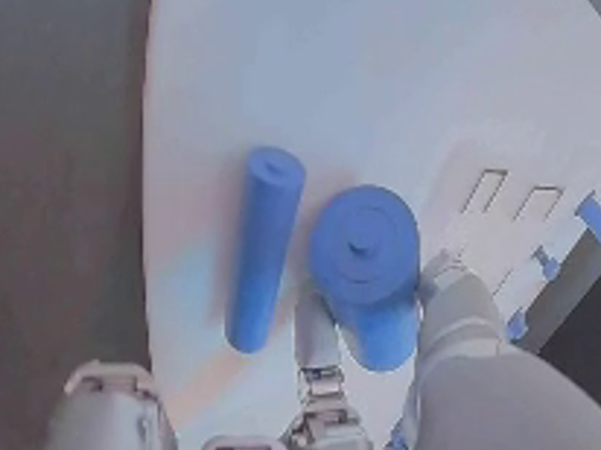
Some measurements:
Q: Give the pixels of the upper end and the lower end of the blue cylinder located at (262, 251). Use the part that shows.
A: (281, 150) and (247, 352)
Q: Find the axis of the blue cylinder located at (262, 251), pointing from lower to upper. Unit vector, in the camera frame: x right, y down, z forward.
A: (0.23, -0.79, -0.57)
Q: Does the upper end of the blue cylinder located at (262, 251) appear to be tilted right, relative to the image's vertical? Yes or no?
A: yes
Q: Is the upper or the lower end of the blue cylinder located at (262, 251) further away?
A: lower
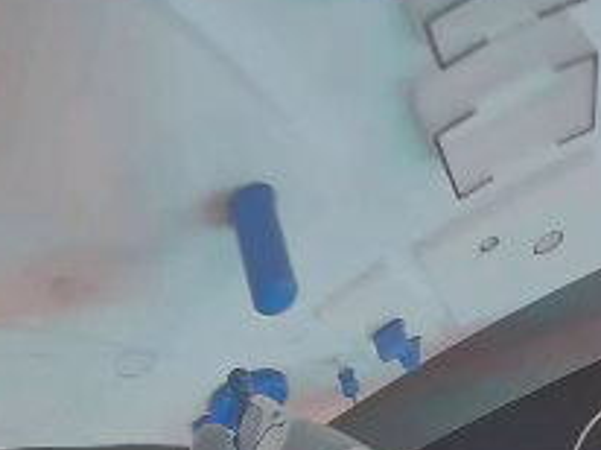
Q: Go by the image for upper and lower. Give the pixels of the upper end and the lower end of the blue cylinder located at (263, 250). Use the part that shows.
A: (247, 186) and (280, 313)
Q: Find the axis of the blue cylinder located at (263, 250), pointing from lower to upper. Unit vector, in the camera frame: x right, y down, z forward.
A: (-0.27, -0.70, 0.66)
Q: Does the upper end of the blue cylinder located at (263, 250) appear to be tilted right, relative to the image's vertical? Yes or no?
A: no
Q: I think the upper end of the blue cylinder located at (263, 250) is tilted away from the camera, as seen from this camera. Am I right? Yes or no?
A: yes
